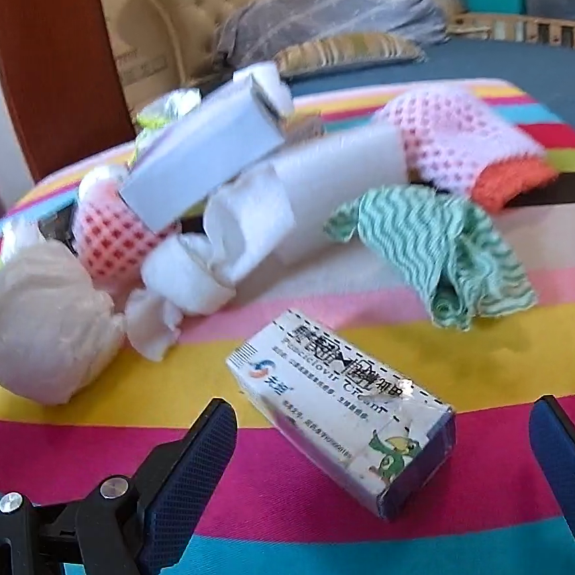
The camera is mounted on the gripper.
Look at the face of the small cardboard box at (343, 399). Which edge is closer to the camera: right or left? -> The right edge.
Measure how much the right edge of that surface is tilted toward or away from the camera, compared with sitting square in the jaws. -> Toward the camera by 8°.
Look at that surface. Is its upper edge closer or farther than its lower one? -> Farther.
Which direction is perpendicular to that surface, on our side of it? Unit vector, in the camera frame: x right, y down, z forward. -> [-0.29, -0.73, -0.62]
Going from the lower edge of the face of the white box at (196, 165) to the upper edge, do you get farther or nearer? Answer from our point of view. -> Nearer.
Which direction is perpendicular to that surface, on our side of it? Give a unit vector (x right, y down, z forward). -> [0.08, 0.57, -0.82]
